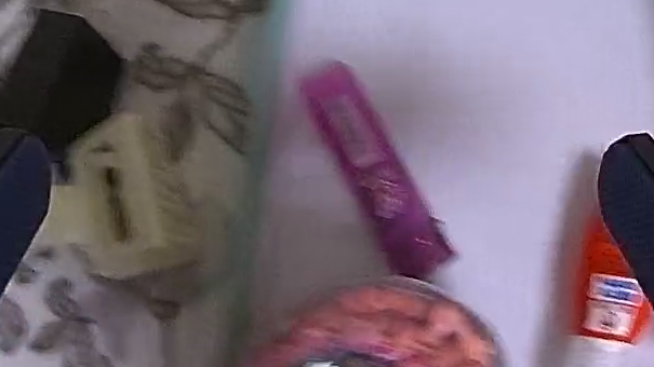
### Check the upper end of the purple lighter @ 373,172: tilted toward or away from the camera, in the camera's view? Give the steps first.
Ends: upper 317,65; lower 430,277
Axis, lower to upper (right, down, forward): [-0.41, -0.86, 0.30]
Result: Away.

